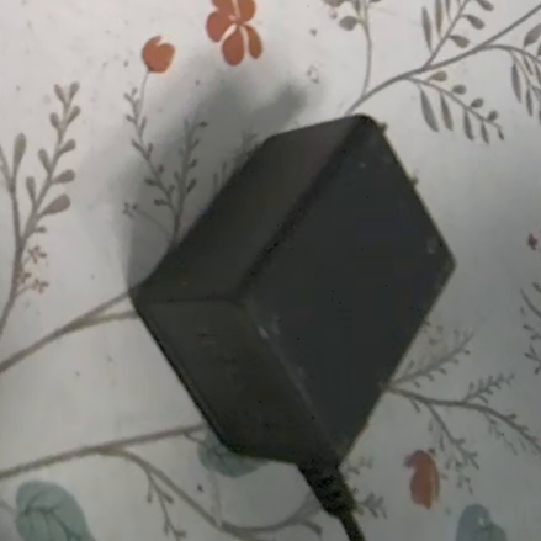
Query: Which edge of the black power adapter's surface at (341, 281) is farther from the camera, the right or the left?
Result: the right edge
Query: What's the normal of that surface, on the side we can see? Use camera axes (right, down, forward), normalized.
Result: [0.76, -0.04, -0.64]
